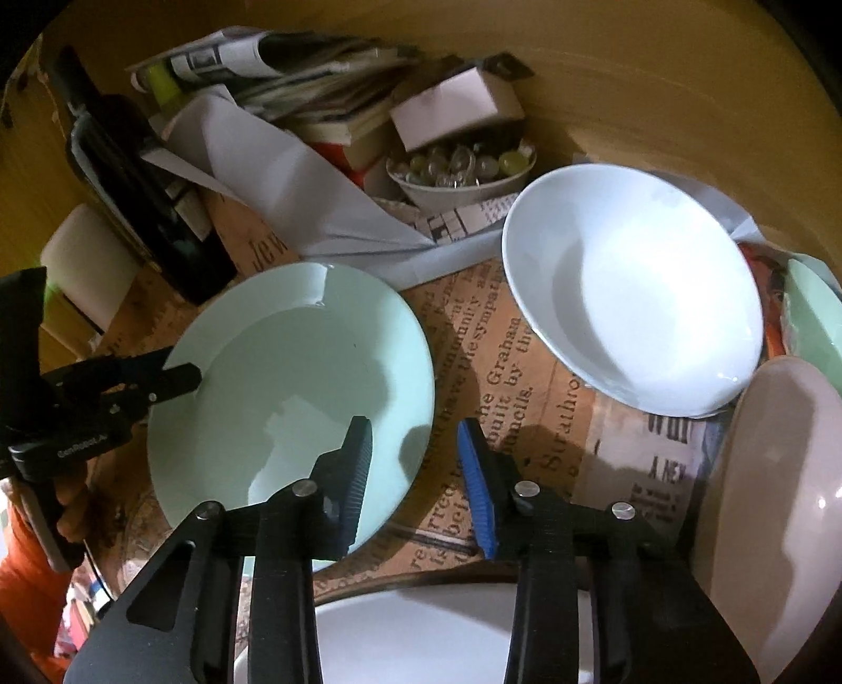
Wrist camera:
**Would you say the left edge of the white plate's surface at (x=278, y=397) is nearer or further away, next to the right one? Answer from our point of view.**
Further away.

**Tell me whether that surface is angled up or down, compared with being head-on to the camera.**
Up.

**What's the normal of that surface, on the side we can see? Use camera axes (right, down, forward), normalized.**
(-0.17, -0.50, -0.85)

